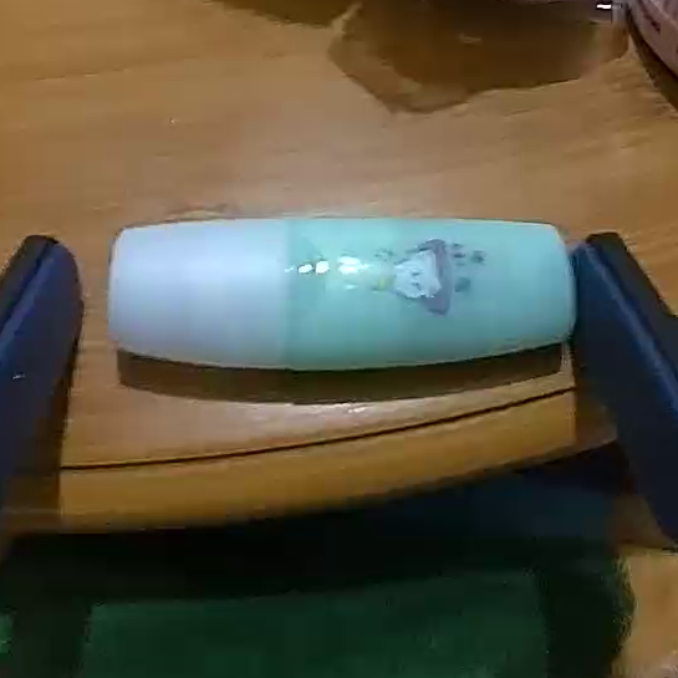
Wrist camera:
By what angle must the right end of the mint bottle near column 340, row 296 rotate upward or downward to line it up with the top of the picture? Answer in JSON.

{"turn": "down", "degrees": 2}

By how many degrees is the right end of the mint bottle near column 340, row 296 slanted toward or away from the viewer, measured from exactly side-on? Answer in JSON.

{"direction": "away", "degrees": 5}

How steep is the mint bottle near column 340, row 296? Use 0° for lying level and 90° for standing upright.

2°

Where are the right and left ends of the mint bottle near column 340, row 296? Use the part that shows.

column 574, row 280 and column 106, row 296

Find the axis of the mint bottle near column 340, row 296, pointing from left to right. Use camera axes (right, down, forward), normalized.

[1.00, -0.04, 0.07]

